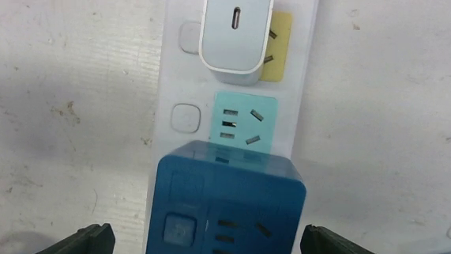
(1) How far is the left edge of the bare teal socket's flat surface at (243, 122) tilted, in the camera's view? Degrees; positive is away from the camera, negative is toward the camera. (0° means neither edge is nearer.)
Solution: 0
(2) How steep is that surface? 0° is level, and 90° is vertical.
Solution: 3°
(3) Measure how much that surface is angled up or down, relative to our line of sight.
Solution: up by 1°
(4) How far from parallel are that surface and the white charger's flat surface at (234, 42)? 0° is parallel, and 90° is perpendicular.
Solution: 4°
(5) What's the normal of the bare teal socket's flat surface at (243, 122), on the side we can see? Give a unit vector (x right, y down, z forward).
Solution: x=-0.05, y=0.00, z=-1.00
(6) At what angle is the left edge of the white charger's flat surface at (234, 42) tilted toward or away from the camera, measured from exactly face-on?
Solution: away by 3°
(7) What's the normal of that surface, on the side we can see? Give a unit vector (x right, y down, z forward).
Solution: x=-0.07, y=0.07, z=-1.00
